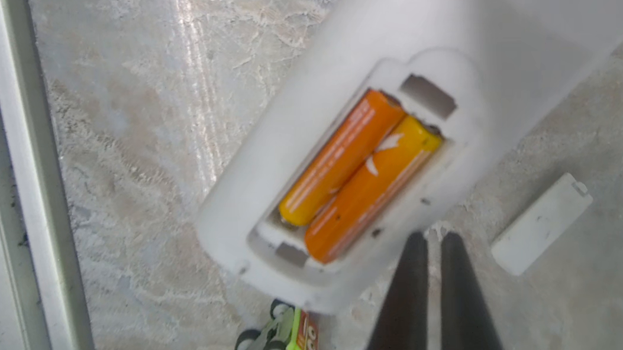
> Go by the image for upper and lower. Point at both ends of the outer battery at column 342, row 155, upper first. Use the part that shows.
column 391, row 96 and column 286, row 223
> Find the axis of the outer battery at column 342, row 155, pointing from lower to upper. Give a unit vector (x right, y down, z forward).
[0.46, -0.54, -0.71]
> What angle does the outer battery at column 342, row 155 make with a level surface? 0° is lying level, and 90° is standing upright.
23 degrees.
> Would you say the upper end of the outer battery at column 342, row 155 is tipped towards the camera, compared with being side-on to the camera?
Yes.
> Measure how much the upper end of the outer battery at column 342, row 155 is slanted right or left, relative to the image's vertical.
Right by 39 degrees.
